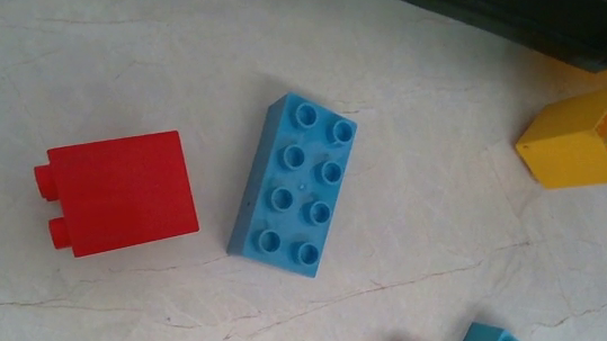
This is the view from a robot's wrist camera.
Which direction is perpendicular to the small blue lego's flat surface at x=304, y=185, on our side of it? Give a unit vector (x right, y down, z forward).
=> x=0.43, y=-0.15, z=-0.89
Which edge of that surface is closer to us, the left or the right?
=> Left.
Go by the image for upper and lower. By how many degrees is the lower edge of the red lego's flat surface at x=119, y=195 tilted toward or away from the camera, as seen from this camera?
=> 4 degrees toward.
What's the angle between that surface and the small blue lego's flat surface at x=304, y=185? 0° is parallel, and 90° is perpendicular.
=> 2 degrees.
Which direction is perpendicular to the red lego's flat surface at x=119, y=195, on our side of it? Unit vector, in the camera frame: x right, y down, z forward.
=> x=0.43, y=-0.12, z=-0.89
